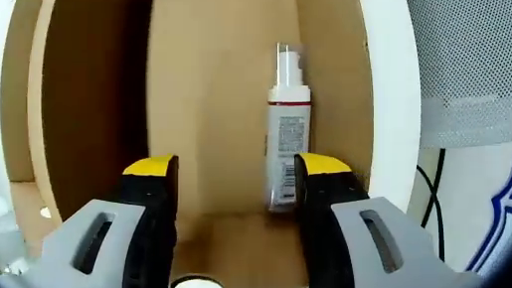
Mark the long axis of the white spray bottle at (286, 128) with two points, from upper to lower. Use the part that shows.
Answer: (291, 43) and (276, 211)
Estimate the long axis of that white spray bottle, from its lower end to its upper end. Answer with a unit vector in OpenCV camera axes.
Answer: (0.08, -0.98, -0.16)
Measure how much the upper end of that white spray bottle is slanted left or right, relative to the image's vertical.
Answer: 5° right
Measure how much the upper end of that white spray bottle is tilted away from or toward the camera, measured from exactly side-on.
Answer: 5° toward the camera
